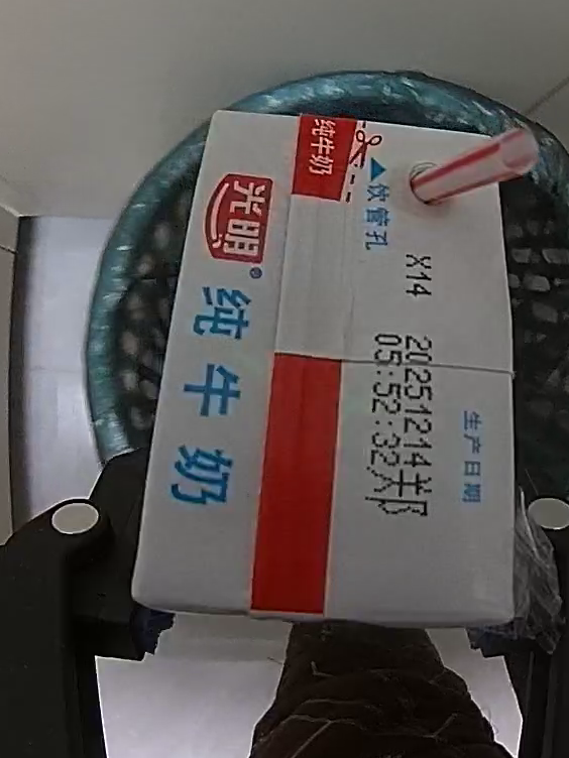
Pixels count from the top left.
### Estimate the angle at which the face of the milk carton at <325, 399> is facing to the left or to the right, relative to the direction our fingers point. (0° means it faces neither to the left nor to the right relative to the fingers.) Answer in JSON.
{"direction": "right", "degrees": 4}

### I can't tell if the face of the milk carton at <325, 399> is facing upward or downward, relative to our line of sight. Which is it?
up

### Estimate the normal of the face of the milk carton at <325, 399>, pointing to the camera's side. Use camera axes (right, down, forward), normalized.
x=0.03, y=-0.23, z=-0.97

